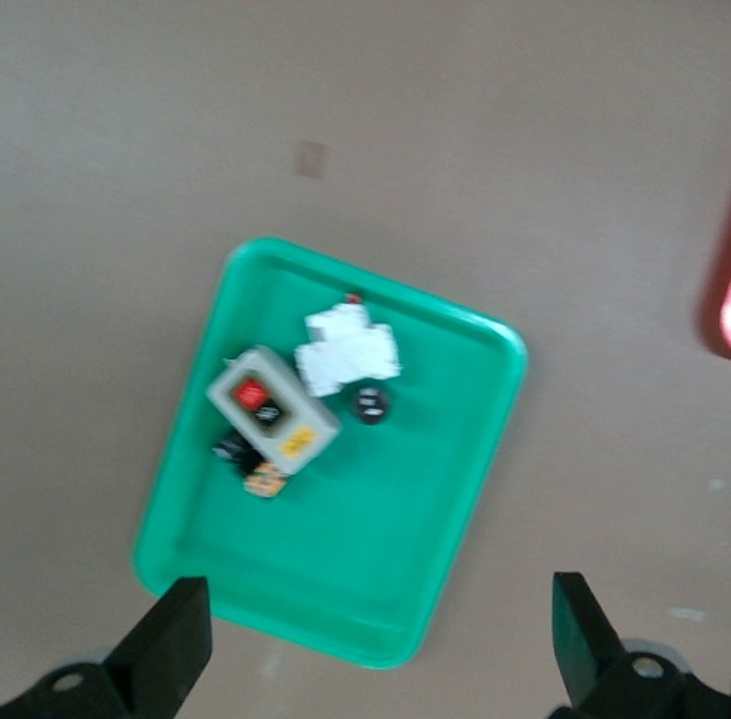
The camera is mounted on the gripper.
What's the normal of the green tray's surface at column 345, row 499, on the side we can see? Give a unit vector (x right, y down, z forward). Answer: (-0.09, 0.11, -0.99)
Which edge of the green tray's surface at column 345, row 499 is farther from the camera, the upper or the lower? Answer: lower
